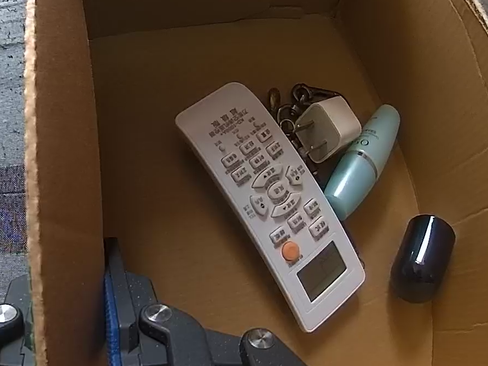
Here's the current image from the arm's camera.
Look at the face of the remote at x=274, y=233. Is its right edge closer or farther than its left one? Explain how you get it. Normal (right, down, forward): (0.29, -0.22, -0.93)
Result: Farther.
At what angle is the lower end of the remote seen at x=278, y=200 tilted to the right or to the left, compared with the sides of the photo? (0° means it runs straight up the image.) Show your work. Ends: lower x=339, y=314; upper x=203, y=94
Result: To the right by 32 deg.
